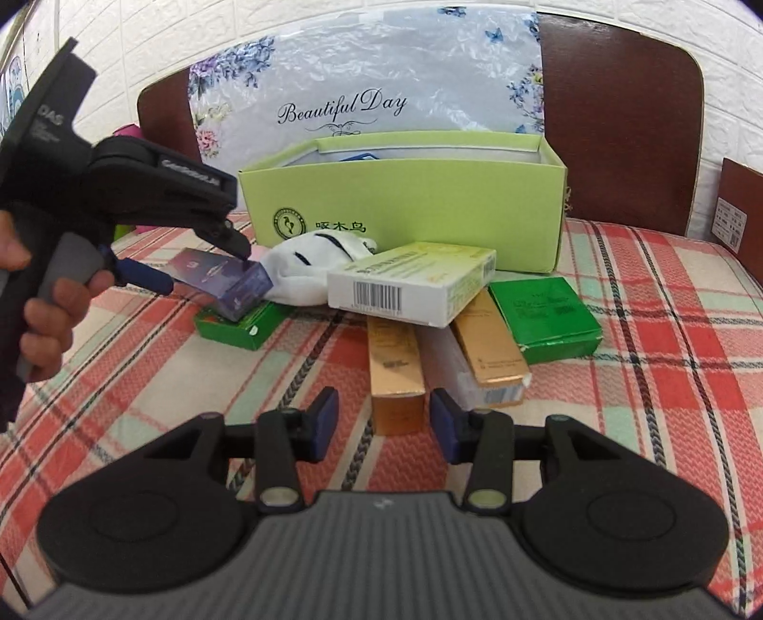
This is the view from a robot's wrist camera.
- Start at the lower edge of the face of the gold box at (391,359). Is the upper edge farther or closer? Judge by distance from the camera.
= Farther.
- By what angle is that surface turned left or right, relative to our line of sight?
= 1 degree left.
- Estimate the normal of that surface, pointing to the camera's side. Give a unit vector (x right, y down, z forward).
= [-0.03, -0.80, -0.61]
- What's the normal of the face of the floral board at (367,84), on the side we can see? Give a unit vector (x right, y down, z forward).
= [-0.29, 0.54, -0.79]
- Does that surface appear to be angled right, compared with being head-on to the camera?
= Nope.
